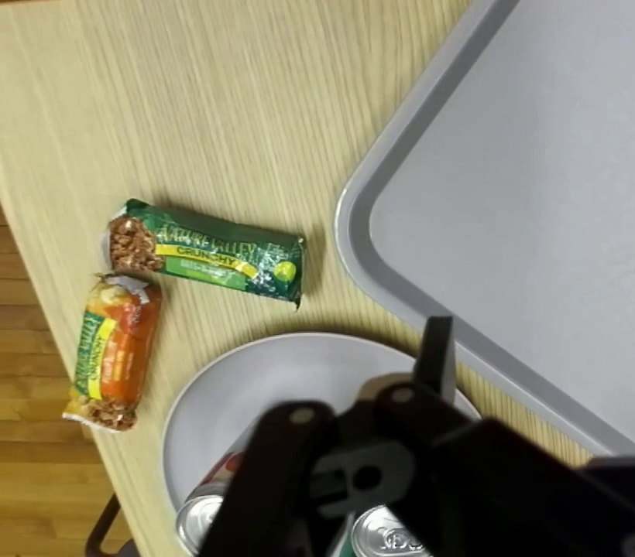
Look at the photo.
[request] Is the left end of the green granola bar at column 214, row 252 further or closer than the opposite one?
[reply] Further
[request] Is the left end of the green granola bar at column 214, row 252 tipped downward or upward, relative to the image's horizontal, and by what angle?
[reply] 12 degrees up
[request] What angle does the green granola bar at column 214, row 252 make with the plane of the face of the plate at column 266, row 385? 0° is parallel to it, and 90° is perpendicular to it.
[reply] 1 degree
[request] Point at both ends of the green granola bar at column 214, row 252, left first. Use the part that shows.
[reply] column 107, row 229 and column 306, row 272
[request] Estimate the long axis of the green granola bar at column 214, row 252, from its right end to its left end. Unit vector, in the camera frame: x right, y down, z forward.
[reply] (-0.95, -0.21, 0.23)
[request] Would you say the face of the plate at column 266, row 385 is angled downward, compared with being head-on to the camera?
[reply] Yes
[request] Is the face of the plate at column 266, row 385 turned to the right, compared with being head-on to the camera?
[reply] No
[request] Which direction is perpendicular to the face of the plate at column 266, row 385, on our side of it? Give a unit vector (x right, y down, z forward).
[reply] (-0.31, 0.35, -0.88)
